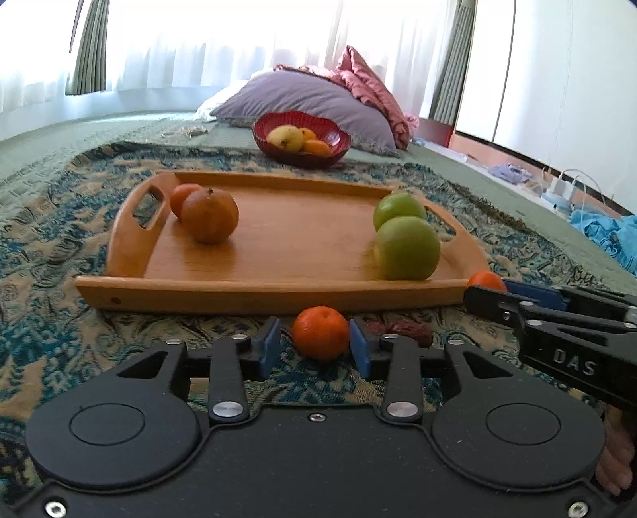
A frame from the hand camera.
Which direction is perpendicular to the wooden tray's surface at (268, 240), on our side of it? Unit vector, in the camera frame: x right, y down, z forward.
[0.17, -0.83, -0.52]
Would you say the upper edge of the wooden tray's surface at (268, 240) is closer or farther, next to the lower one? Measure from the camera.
Farther.
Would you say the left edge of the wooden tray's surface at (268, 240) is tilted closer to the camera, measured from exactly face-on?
Yes.
